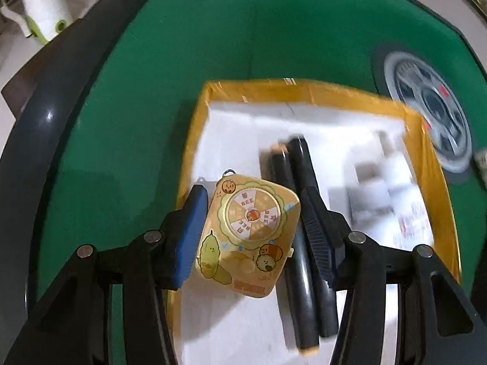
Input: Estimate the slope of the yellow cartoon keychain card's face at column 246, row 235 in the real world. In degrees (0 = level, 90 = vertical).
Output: 25°
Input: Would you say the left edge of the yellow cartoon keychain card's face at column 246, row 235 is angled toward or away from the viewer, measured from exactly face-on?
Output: away from the viewer
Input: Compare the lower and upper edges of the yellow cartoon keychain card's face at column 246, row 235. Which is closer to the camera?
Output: the lower edge
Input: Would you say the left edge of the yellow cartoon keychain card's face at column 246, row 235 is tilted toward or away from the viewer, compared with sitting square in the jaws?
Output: away from the viewer
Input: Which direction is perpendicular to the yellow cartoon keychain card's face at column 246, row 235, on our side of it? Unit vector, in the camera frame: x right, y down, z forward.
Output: [-0.24, -0.39, -0.89]
